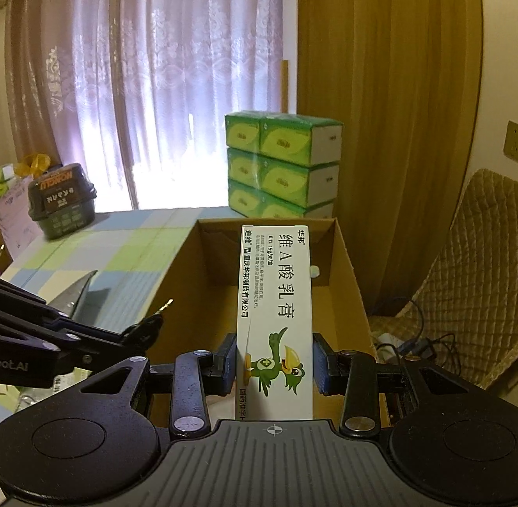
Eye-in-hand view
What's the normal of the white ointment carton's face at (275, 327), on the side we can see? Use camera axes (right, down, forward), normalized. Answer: x=-0.06, y=-0.45, z=-0.89
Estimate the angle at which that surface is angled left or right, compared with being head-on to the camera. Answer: 1 degree left
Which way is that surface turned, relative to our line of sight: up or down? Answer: up
